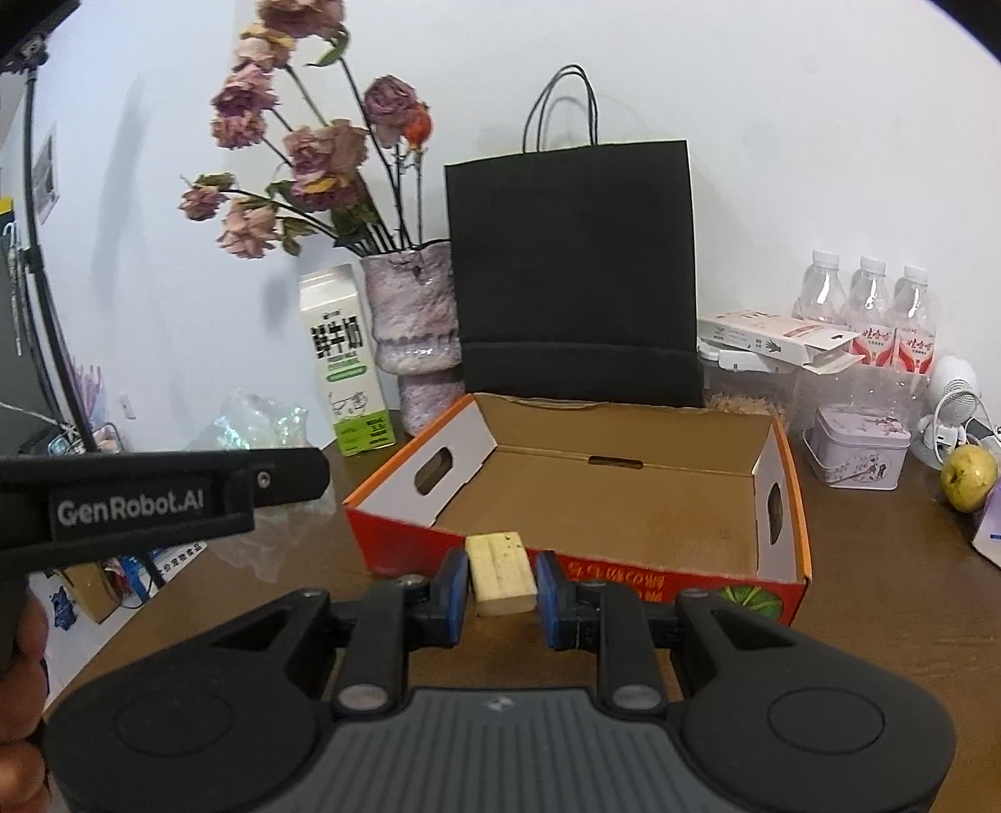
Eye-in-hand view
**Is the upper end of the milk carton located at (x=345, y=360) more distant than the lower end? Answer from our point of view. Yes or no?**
no

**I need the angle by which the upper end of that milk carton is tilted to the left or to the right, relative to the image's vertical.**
14 deg left

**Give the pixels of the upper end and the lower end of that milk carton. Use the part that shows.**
(x=324, y=269) and (x=370, y=451)

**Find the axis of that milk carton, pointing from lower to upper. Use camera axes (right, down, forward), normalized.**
x=-0.15, y=-0.92, z=-0.36

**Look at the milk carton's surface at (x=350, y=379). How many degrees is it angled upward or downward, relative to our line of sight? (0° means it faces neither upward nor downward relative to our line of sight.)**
16 deg down

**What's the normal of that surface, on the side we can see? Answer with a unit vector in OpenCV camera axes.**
x=0.26, y=0.33, z=-0.91

